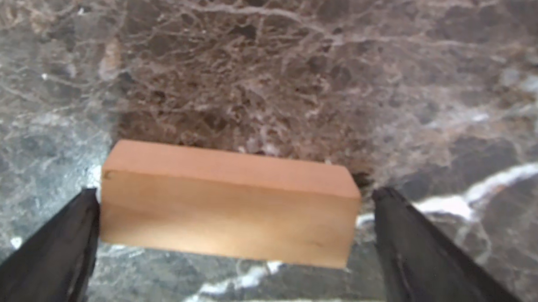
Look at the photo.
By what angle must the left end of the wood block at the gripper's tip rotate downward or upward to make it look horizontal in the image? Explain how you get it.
Ends: left 96,190; right 362,223
Result: turn it down by 7 degrees
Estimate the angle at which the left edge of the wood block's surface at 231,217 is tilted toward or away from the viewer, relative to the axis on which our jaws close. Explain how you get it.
Normal (right, down, forward): [0.10, 0.50, -0.86]
Line between the fingertips: [1.00, -0.01, 0.10]
Result: 0 degrees
